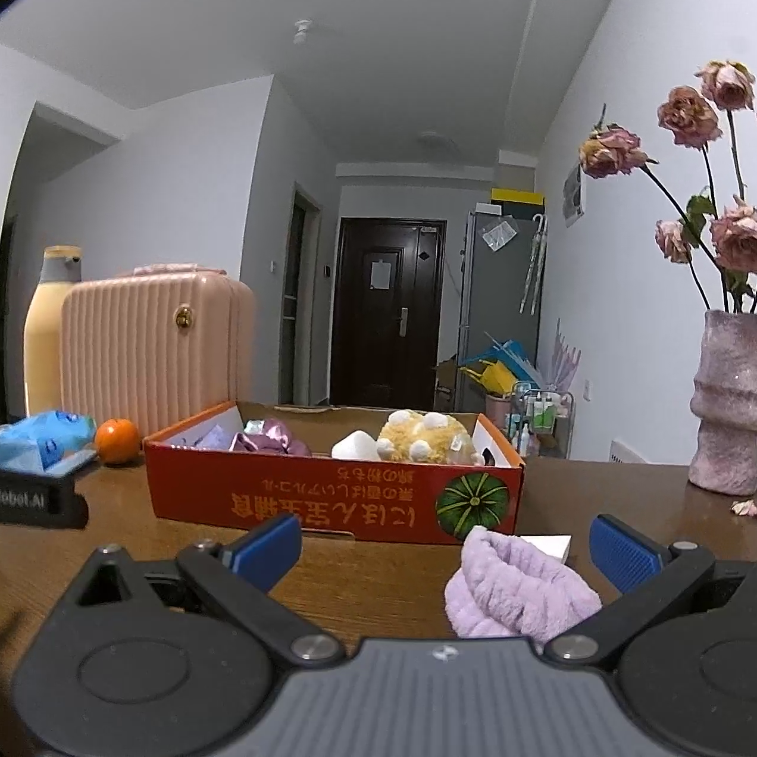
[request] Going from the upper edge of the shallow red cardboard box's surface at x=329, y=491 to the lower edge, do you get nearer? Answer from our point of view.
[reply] no
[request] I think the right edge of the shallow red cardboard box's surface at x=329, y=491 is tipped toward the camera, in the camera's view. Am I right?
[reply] yes
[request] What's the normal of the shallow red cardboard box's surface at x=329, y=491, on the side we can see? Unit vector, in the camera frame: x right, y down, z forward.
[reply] x=-0.07, y=0.16, z=-0.98
